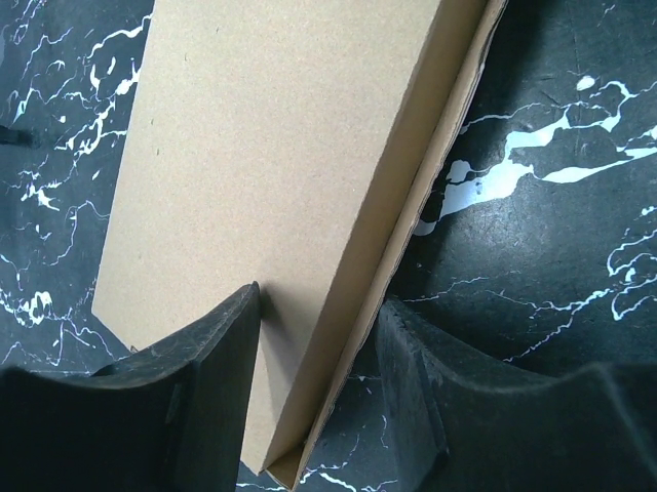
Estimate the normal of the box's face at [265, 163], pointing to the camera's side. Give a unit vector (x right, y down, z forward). x=-0.53, y=0.06, z=-0.85
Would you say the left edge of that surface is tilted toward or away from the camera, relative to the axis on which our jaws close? away
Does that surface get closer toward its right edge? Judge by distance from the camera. yes
